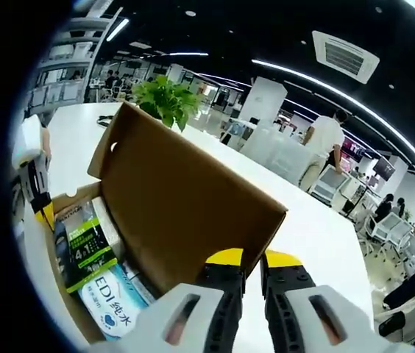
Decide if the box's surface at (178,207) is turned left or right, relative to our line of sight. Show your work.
Normal (right, down, forward): (-0.50, -0.14, -0.85)
Result: left

